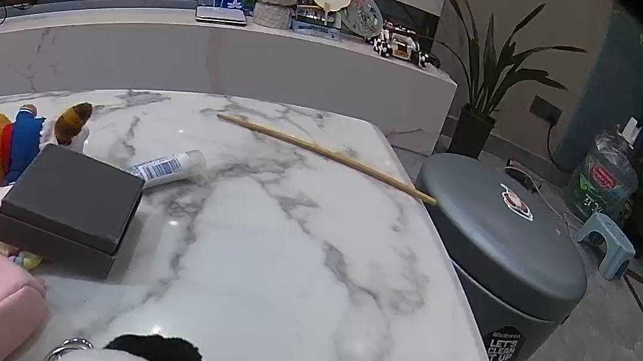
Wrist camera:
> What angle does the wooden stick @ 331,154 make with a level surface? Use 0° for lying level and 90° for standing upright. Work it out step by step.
Ends: left 217,116; right 439,206
Axis, right to left (right, down, forward): x=-0.92, y=-0.36, z=0.12
Up: x=0.27, y=-0.83, z=-0.49
Result: 0 degrees
